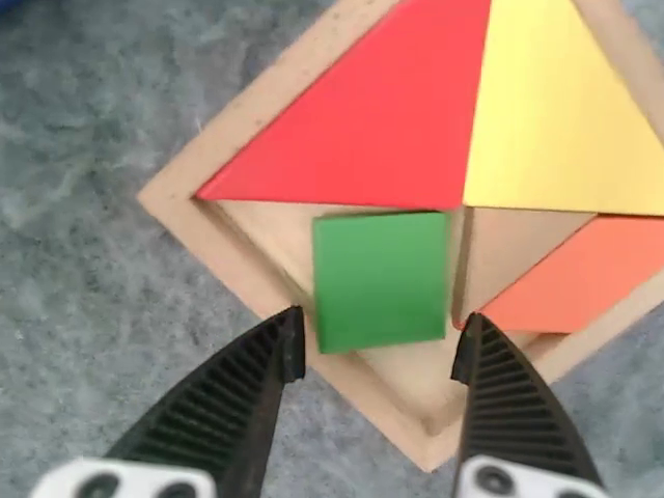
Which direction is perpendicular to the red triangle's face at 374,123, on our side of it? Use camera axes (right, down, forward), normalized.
x=0.10, y=0.27, z=-0.96

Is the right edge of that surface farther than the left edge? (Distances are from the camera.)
yep

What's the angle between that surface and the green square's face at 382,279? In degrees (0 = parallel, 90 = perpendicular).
2 degrees

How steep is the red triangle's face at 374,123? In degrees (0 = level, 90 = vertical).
2 degrees

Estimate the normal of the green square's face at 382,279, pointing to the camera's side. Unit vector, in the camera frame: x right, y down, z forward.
x=0.08, y=0.25, z=-0.96

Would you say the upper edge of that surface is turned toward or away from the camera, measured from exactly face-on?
toward

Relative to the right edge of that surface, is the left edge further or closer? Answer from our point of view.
closer

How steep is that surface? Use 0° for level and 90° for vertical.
1 degree

